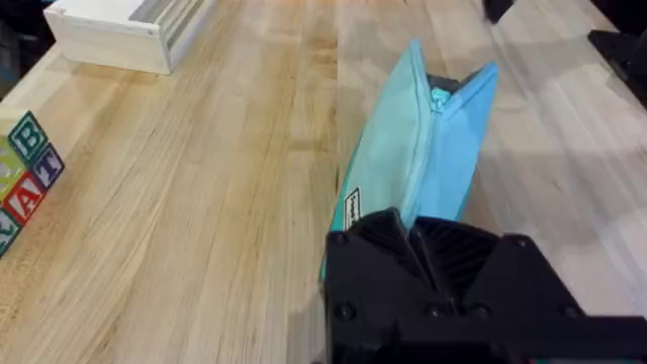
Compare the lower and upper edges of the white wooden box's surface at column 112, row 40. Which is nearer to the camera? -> upper
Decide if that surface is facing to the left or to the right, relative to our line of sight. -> left
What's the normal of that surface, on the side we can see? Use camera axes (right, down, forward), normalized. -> (-0.10, 0.76, -0.64)
